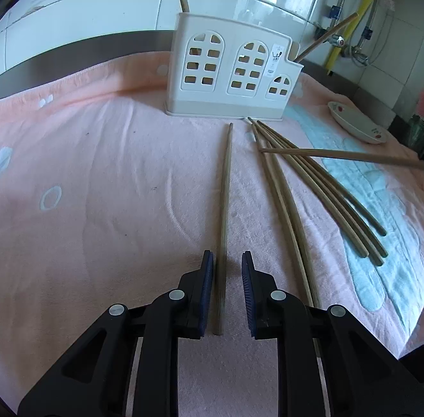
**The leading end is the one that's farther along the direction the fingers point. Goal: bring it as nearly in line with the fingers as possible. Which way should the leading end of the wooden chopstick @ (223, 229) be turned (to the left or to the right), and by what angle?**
Turn it left by 3°.

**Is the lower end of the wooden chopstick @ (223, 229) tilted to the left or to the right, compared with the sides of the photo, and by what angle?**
Left by 3°.

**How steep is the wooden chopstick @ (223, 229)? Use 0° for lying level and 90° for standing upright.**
1°.

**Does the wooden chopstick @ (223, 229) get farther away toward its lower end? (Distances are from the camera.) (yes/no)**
No.

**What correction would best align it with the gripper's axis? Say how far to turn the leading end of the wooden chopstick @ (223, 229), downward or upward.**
Turn it down by 36°.

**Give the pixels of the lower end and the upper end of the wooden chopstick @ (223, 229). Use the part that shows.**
(218, 335) and (229, 122)

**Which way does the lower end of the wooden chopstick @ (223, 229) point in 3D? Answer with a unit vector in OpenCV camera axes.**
x=-0.08, y=0.78, z=-0.61

